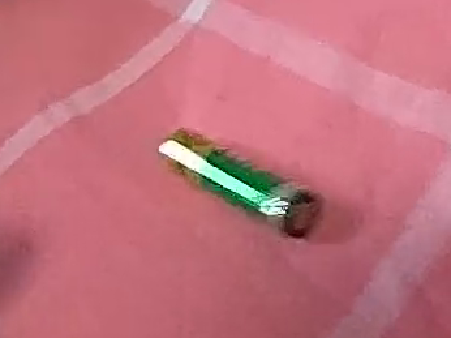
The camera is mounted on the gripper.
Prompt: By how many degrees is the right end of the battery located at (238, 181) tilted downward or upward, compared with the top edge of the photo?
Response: down by 29°

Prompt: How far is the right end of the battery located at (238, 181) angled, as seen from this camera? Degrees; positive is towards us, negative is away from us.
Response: 45

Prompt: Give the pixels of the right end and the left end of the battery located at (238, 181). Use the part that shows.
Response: (314, 222) and (163, 138)

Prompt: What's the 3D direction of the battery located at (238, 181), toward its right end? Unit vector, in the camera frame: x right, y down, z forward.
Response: (0.62, 0.33, -0.71)

